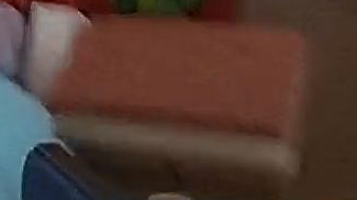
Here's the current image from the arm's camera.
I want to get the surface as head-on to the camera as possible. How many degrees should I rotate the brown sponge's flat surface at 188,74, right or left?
turn it left by 1 degree
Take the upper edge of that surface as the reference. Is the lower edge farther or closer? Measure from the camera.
closer
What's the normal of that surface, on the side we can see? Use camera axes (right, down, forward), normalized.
[0.01, -0.82, -0.58]
